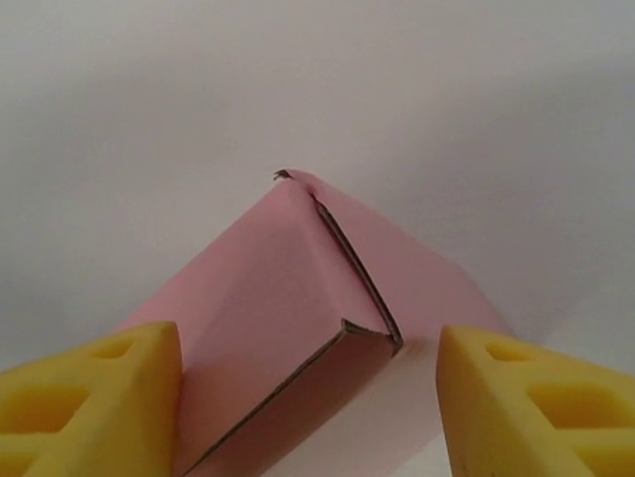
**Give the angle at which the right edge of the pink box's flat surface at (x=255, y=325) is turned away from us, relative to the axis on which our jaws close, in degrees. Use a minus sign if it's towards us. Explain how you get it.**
Normal (right, down, forward): [-0.59, -0.50, -0.64]
Line between the fingertips: [1.00, -0.01, 0.00]
Result: -36

